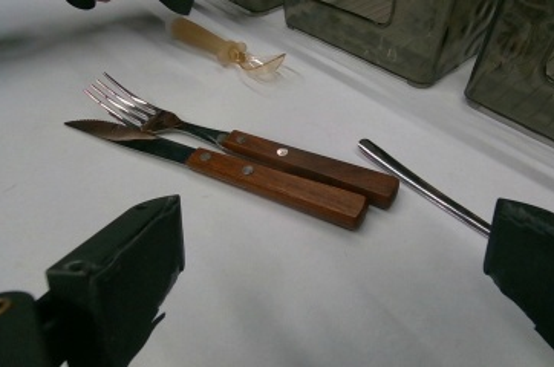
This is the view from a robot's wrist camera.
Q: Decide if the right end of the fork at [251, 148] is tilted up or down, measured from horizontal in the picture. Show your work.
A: Ends: right [397, 191]; left [83, 97]
Result: Down.
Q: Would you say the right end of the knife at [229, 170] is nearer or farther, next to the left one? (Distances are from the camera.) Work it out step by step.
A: Ends: right [365, 214]; left [68, 118]
Axis, left to right (right, down, forward): (0.86, 0.28, -0.43)
Result: Nearer.
